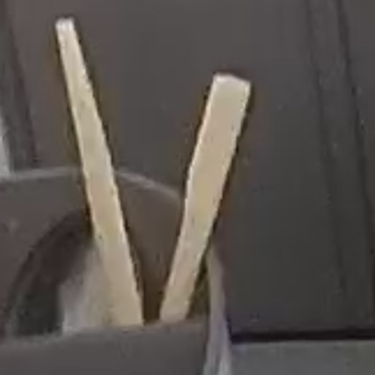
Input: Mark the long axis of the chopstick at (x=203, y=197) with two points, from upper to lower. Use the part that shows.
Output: (x=235, y=73) and (x=173, y=322)
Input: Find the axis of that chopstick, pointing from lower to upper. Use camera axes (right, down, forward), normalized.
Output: [0.21, -0.96, -0.20]
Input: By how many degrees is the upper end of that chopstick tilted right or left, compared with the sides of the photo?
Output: Right by 14°.
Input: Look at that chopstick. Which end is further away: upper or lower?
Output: The lower end.
